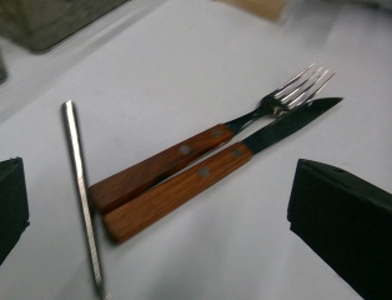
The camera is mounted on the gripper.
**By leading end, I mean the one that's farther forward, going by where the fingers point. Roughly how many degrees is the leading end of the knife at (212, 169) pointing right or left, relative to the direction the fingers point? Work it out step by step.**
Ends: right (338, 95); left (107, 231)
Axis, left to right (right, down, forward): (0.71, -0.38, 0.59)
Fingers: (-0.21, -0.30, 0.93)
Result: right by 58 deg

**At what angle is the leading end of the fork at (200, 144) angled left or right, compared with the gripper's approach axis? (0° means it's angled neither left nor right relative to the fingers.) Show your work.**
Ends: right (332, 72); left (92, 203)
Axis, left to right (right, down, forward): (0.69, -0.39, 0.61)
Fingers: (-0.21, -0.30, 0.93)
Result: right by 56 deg

